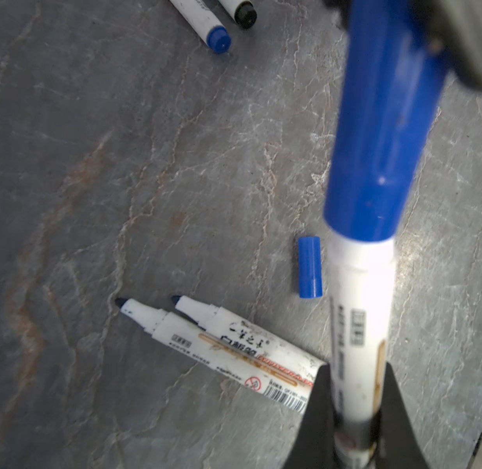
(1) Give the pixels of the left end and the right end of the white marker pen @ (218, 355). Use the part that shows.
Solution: (115, 300) and (307, 402)
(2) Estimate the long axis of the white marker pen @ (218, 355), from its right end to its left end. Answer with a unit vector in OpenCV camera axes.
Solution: [-0.84, -0.53, 0.14]
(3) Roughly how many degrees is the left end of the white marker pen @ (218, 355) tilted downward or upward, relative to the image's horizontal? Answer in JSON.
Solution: {"direction": "up", "degrees": 28}
